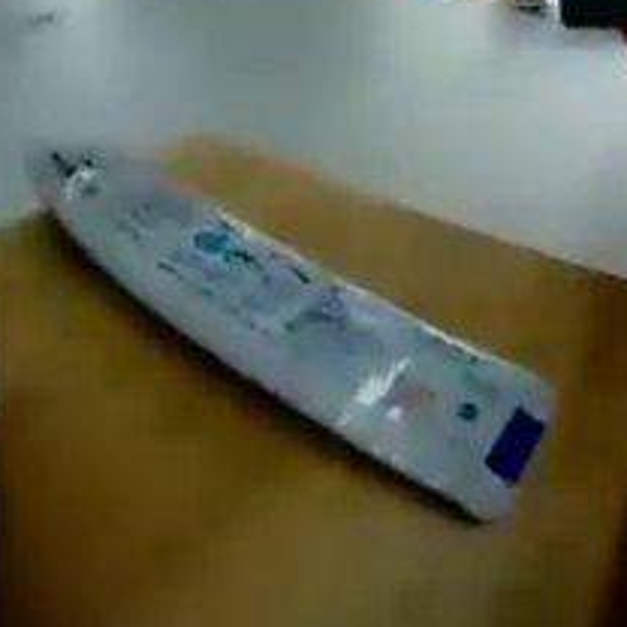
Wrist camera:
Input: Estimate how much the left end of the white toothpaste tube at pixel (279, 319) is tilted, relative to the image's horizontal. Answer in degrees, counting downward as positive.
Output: -32
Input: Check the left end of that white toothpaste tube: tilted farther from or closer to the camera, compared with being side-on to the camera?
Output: Farther
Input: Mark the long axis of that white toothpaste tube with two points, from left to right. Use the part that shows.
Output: (41, 143) and (538, 459)
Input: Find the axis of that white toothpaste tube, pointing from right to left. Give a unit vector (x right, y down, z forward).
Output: [-0.81, -0.51, 0.31]
